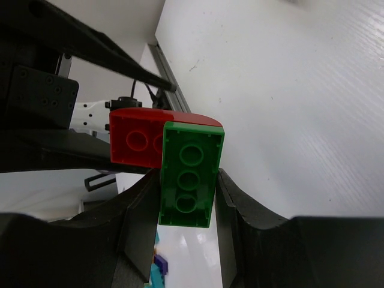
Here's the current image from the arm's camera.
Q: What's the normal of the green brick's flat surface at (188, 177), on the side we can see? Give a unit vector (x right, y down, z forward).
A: [0.02, 0.37, -0.93]
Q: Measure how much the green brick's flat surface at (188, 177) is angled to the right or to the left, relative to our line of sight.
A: 0 deg
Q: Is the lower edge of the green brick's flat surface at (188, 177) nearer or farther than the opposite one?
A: Farther
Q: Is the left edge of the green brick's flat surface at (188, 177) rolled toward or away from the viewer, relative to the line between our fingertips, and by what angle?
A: 3 deg toward
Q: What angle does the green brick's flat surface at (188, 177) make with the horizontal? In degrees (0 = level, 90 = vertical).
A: 63 deg
